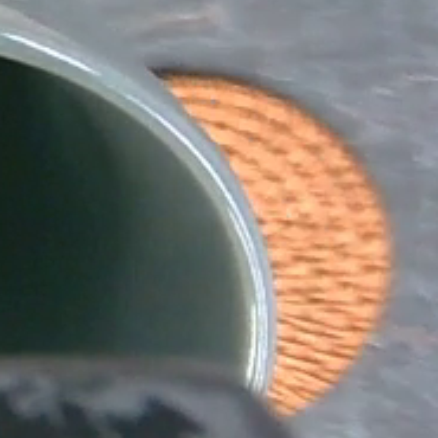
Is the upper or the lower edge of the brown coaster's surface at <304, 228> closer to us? the upper edge
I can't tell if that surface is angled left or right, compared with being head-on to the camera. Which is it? right
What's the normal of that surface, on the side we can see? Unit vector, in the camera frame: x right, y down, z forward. (0.43, 0.34, -0.83)
